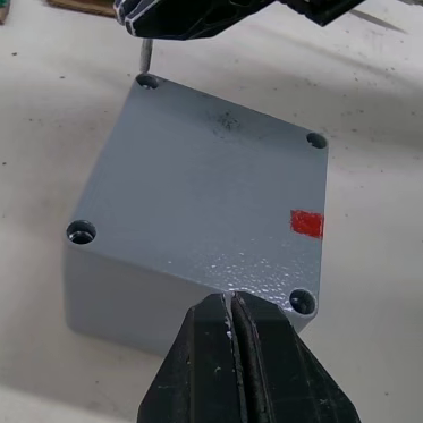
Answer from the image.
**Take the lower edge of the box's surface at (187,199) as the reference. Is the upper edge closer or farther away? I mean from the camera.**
farther away

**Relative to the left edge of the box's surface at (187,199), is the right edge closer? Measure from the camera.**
no

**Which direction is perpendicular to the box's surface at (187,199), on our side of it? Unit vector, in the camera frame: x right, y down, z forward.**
x=0.27, y=-0.60, z=-0.76

